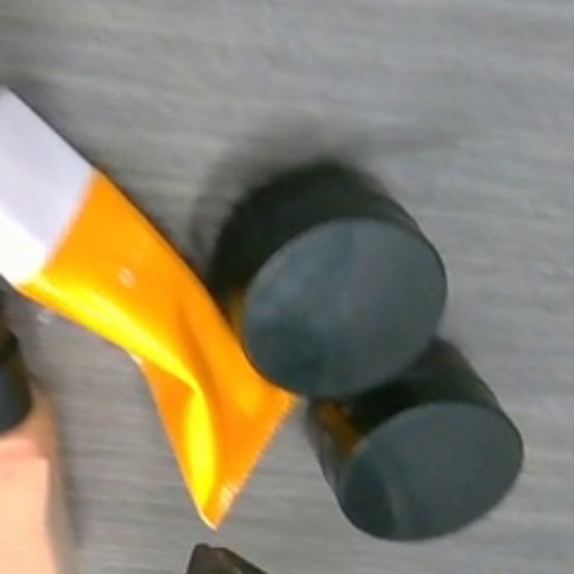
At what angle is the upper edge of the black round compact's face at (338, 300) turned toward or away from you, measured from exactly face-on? 26° toward.
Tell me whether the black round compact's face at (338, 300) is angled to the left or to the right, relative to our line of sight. Right.
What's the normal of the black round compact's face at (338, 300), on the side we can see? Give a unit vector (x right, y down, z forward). x=0.25, y=0.41, z=-0.88
